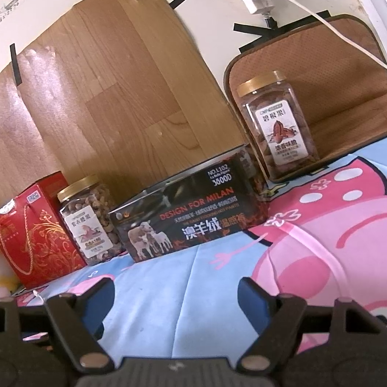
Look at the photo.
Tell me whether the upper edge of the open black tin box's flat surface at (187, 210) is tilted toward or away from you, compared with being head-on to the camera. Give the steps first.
Normal (right, down, forward): [-0.32, 0.29, -0.90]
Result: Toward.
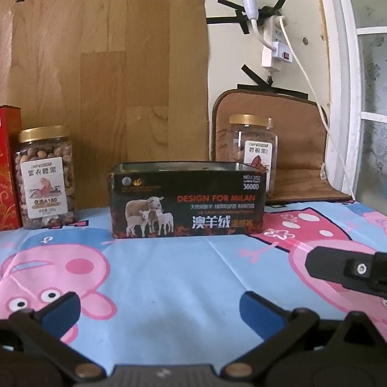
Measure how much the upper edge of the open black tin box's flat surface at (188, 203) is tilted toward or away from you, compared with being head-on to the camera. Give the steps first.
Normal (right, down, forward): [0.15, 0.20, -0.97]
Result: Toward by 14°.
